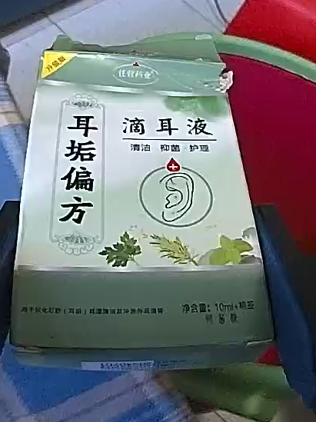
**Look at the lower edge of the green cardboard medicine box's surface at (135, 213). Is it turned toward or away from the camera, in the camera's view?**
Toward

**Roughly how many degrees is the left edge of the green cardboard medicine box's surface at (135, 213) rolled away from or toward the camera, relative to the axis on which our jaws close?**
Toward by 4 degrees

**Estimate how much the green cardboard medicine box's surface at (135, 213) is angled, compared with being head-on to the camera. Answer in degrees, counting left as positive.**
-5

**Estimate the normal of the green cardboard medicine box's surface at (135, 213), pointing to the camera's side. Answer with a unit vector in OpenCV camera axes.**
x=0.11, y=-0.48, z=-0.87

